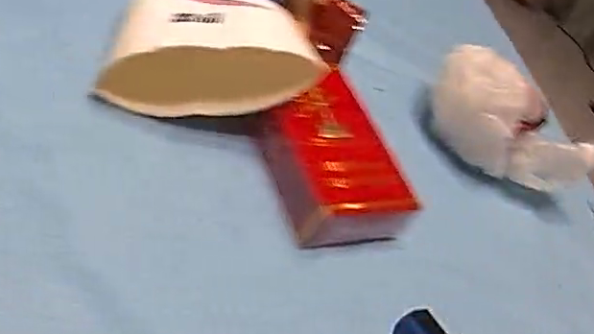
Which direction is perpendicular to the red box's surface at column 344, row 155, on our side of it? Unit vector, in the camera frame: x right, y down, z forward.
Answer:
x=0.43, y=-0.63, z=-0.65
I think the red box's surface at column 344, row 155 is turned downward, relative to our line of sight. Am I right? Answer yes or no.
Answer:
No.
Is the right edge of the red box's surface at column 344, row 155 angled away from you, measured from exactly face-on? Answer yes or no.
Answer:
Yes.
